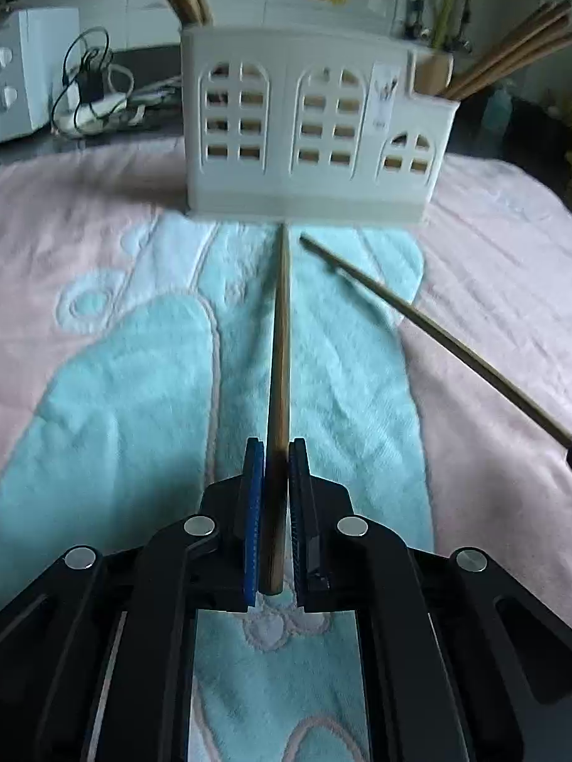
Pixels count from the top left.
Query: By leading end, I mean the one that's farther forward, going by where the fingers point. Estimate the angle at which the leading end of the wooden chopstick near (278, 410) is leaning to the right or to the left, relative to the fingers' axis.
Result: 2 degrees to the right
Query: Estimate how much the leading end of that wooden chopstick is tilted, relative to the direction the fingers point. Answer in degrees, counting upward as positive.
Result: 26
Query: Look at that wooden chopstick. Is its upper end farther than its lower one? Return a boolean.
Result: true
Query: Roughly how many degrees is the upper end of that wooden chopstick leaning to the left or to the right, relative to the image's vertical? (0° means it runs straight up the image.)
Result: 2 degrees to the right
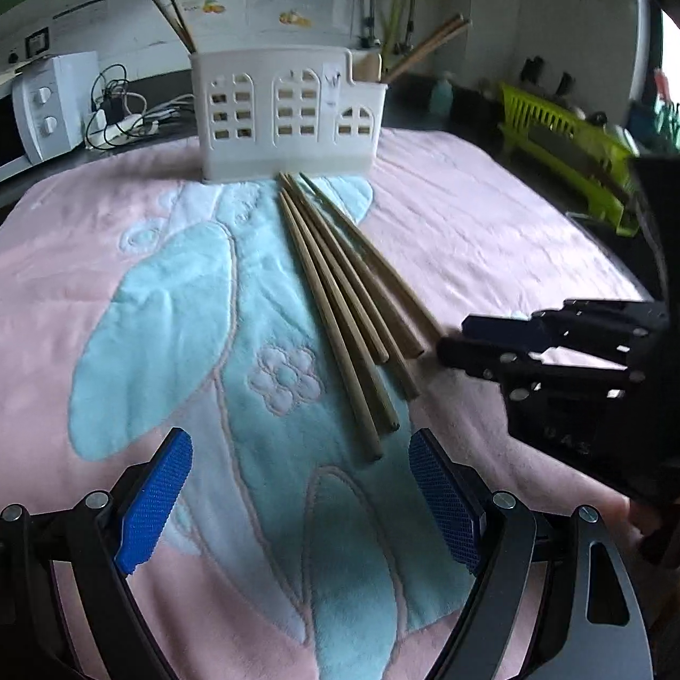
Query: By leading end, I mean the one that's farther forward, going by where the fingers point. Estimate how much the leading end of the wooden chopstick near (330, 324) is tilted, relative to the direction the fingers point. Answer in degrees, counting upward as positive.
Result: 38
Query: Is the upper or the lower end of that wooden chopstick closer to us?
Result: the lower end
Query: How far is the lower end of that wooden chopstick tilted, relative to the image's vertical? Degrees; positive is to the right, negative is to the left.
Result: 20
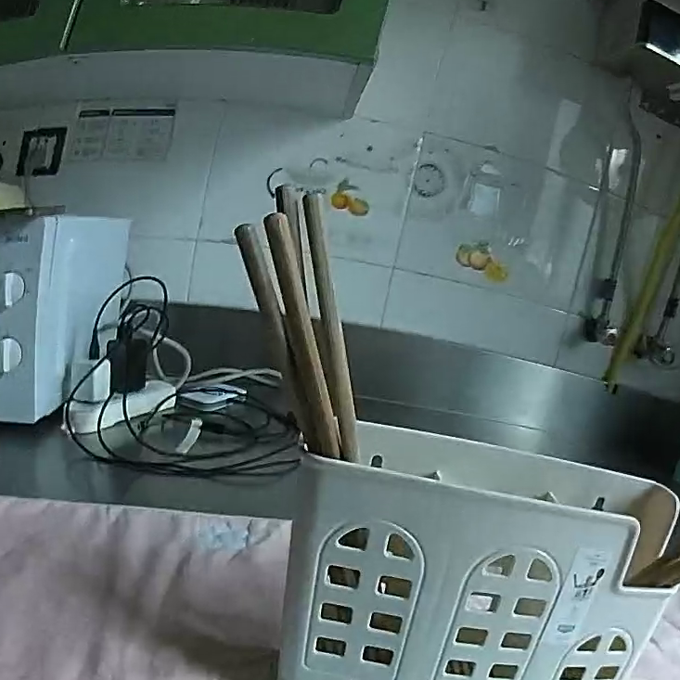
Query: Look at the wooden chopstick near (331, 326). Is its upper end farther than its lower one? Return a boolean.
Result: false
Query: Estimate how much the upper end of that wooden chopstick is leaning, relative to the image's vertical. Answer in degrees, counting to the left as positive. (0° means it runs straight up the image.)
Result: 9
